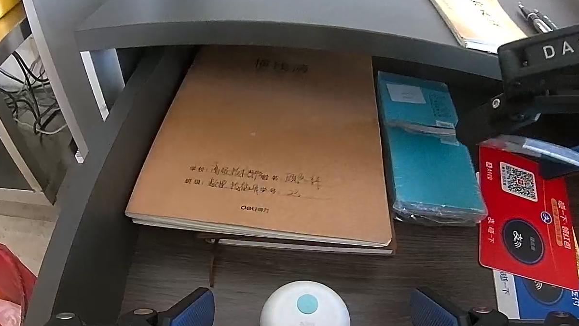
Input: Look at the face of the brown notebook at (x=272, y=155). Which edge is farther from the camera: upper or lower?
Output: The upper edge
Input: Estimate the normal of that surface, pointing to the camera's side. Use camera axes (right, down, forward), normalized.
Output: [0.10, -0.66, -0.74]
